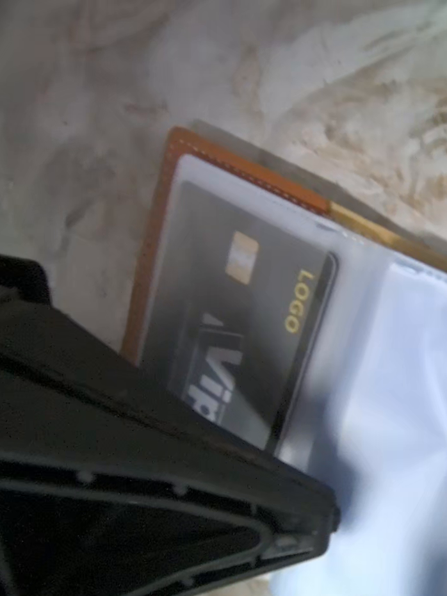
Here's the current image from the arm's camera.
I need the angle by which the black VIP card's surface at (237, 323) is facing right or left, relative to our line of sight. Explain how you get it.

Normal (right, down, forward): (-0.72, -0.08, -0.68)
Result: left by 45°

